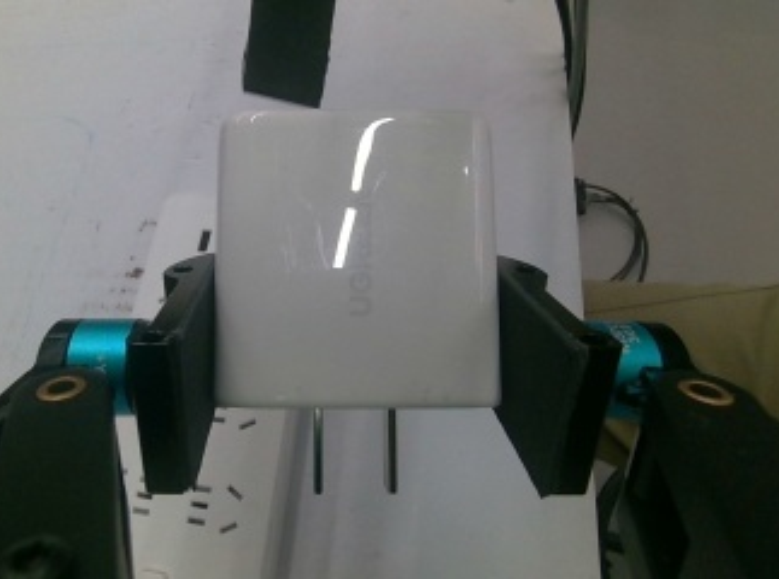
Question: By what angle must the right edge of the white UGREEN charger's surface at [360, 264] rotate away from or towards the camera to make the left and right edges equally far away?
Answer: Turn it 4 deg towards the camera

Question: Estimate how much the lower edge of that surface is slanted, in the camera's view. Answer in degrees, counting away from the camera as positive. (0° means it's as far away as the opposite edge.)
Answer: -10

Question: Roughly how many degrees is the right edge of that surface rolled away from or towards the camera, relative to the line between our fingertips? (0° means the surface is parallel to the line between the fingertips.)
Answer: 2 deg towards the camera

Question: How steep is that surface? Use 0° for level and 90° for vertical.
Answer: 19 deg

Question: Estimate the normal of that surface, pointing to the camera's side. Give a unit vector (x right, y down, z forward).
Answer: [0.12, -0.12, -0.98]

